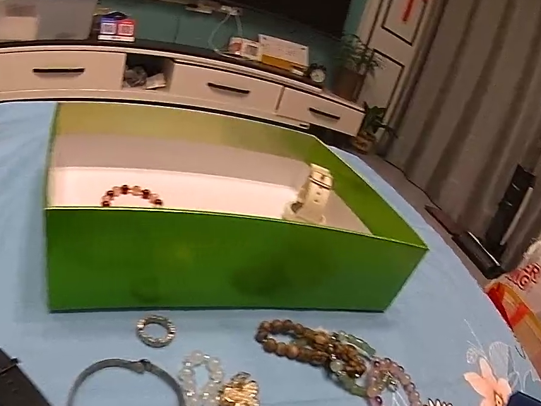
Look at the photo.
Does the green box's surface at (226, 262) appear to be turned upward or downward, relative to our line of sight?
down
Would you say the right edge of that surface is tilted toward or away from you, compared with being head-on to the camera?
away
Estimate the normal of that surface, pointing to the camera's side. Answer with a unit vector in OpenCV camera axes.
x=0.37, y=0.53, z=-0.76
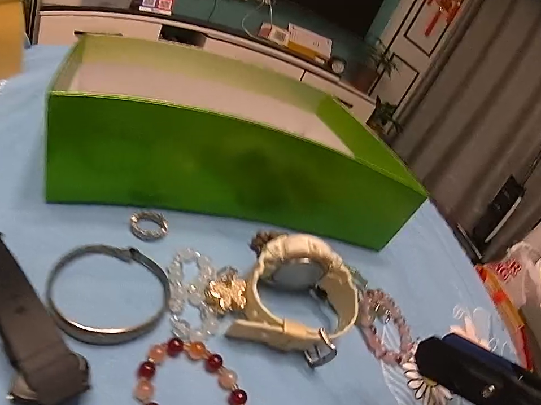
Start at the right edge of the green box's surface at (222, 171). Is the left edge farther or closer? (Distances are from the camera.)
closer
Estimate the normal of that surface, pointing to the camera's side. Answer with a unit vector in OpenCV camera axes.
x=0.28, y=0.63, z=-0.73
